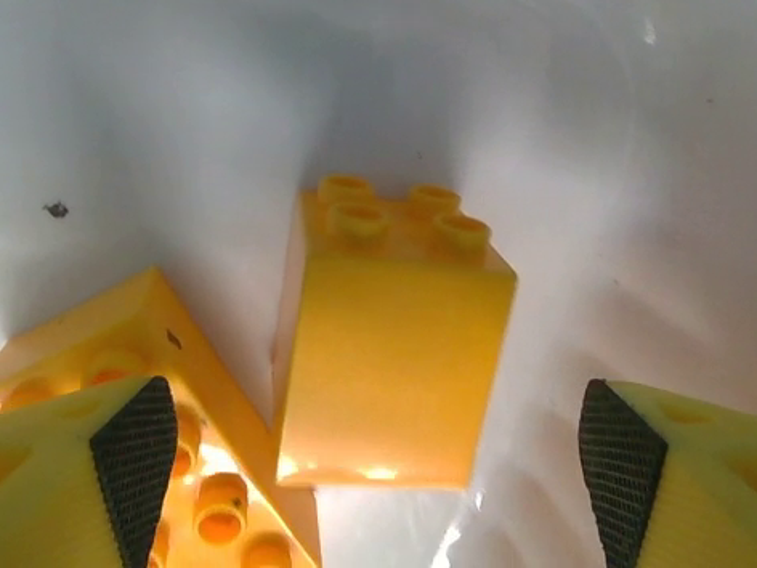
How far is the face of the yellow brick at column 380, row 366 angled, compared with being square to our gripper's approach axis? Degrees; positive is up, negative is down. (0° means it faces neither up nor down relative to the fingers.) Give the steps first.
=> Normal (right, down, forward): [0.18, 0.41, -0.90]
Fingers: [0.01, -0.59, 0.81]
Result: 12
